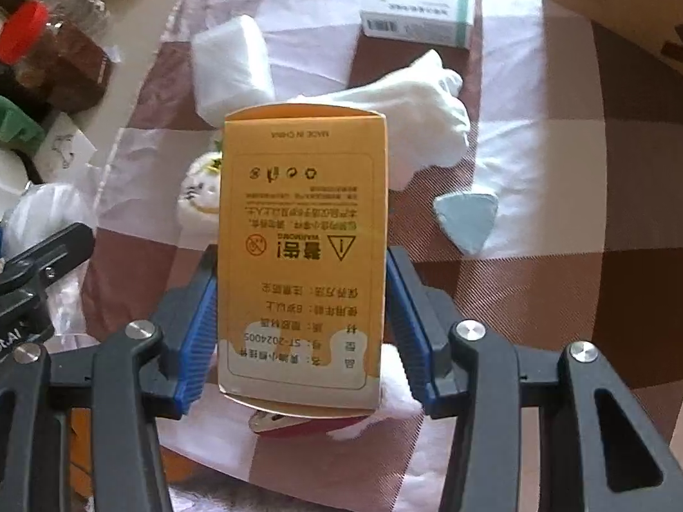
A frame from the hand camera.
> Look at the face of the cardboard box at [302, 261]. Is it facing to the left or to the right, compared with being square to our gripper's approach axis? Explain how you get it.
Normal (right, down, forward): (-0.11, 0.10, -0.99)
Fingers: (-0.09, -0.50, 0.86)
Result: left
